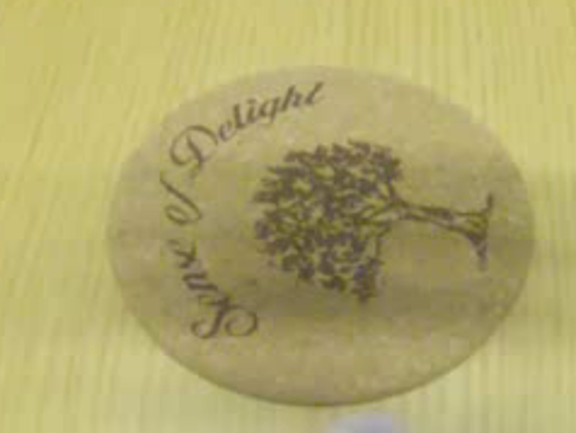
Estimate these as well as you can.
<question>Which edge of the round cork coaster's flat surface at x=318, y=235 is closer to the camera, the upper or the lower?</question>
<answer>Lower</answer>
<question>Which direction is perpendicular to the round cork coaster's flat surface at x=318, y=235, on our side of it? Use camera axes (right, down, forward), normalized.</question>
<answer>[-0.03, -0.57, -0.82]</answer>
